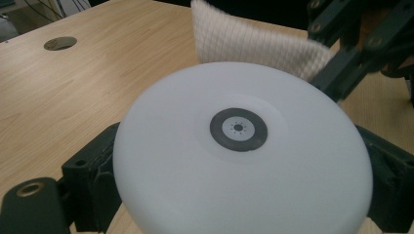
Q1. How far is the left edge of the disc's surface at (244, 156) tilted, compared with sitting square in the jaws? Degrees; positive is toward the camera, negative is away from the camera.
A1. 1

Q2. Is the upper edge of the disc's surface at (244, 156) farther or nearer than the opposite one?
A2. farther

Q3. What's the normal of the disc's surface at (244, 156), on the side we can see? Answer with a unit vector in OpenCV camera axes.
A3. [0.02, -0.70, -0.71]

